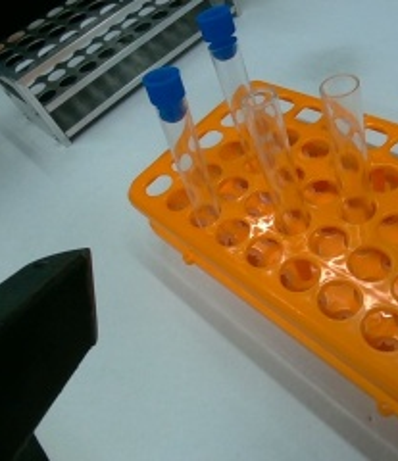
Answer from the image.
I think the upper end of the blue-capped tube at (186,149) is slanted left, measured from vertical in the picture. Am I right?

Yep

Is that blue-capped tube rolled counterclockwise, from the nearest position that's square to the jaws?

Yep

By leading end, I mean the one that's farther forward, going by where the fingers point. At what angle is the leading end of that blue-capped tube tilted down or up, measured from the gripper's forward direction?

62° down

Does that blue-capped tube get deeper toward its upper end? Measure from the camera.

Nope

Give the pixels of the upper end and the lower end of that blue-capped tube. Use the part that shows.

(158,68) and (211,224)

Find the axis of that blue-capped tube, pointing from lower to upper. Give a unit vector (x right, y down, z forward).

x=-0.26, y=-0.69, z=-0.68

